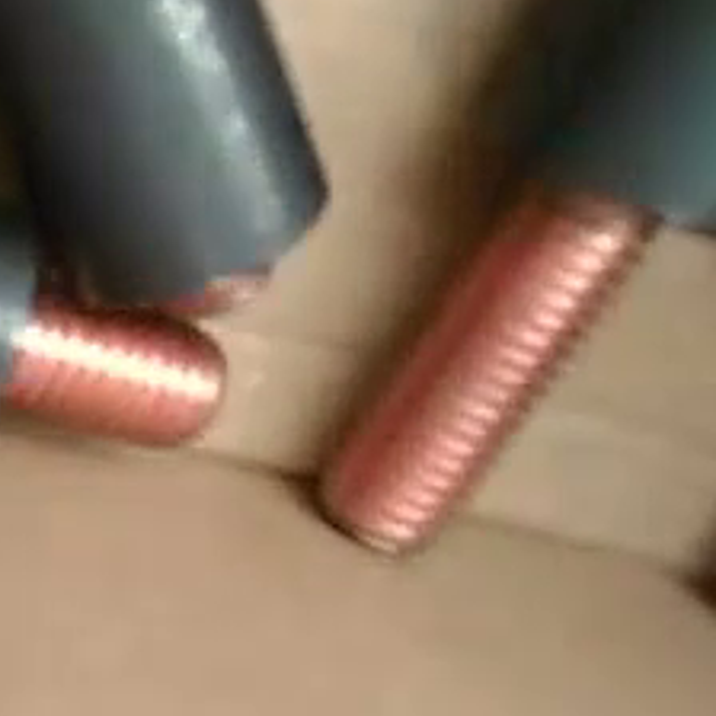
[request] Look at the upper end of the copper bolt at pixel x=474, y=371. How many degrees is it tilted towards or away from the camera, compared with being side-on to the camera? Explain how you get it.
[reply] Ends: upper x=610, y=195; lower x=348, y=534
Axis, lower to upper (right, down, forward): [0.55, -0.82, -0.16]
Result: Towards the camera by 8°.
